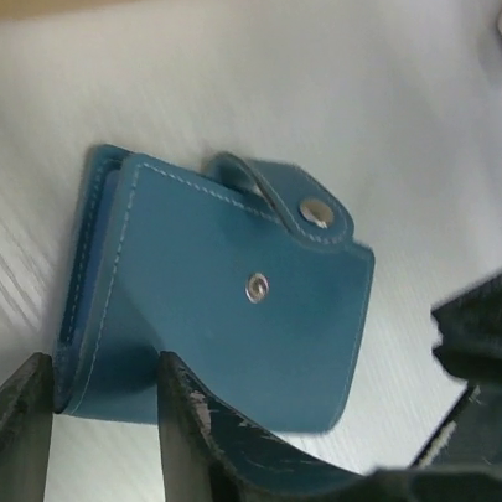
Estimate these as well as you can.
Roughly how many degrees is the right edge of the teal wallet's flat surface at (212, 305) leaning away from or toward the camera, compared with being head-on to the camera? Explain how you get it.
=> Normal (right, down, forward): [0.66, 0.05, -0.75]
Result: Away from the camera by 38 degrees
